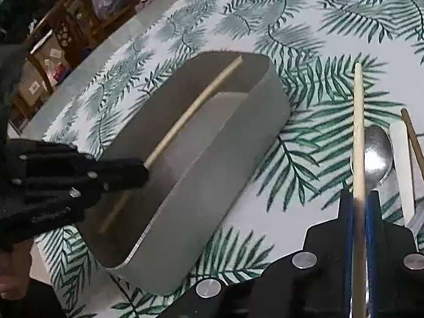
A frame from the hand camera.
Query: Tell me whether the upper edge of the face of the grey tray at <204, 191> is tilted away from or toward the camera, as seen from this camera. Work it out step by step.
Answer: Normal (right, down, forward): [0.63, 0.25, -0.74]
Result: toward
